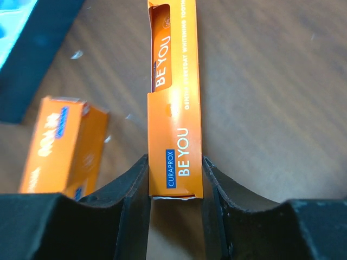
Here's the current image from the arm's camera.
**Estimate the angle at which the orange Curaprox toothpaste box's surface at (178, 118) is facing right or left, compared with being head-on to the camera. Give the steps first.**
Normal (right, down, forward): x=-0.14, y=-0.19, z=-0.97
Result: 7° left

